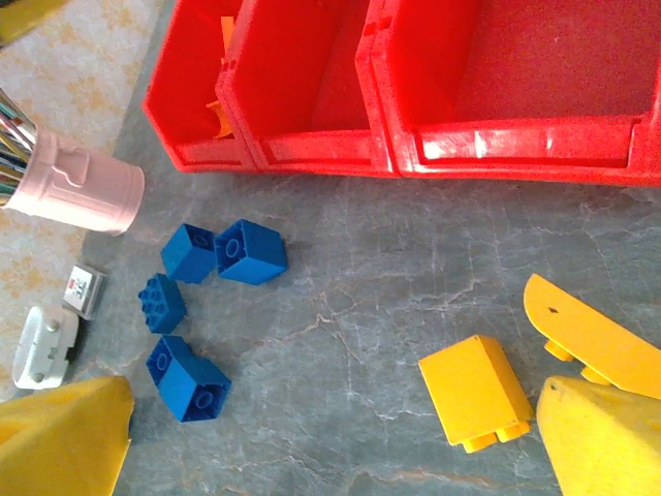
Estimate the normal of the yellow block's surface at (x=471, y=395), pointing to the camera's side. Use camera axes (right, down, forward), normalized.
[-0.59, -0.24, -0.77]
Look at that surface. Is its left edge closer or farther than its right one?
Farther
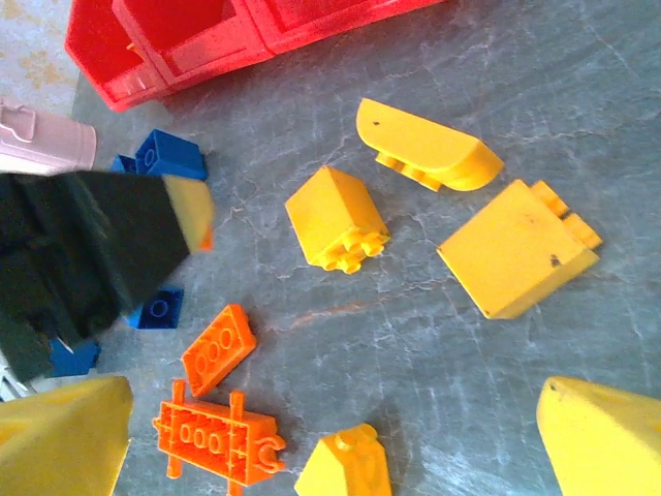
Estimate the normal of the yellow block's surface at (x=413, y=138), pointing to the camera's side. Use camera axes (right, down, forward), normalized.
[-0.64, -0.15, -0.75]
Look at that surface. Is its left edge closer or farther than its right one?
Farther
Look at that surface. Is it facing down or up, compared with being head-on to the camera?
Up
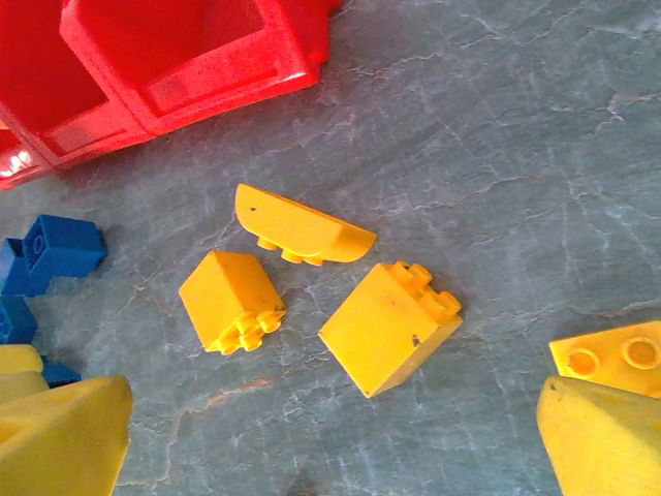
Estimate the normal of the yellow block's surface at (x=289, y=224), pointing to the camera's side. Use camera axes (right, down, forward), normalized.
[-0.54, -0.12, -0.83]
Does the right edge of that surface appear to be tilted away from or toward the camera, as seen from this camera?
Toward
